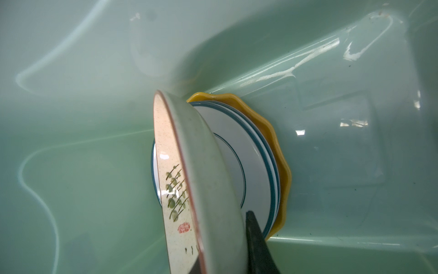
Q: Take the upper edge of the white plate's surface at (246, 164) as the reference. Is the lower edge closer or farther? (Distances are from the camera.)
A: farther
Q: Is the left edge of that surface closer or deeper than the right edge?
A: deeper
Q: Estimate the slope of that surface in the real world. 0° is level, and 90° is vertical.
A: 1°
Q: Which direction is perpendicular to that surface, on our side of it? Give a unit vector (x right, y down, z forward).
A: x=-0.52, y=0.15, z=-0.84
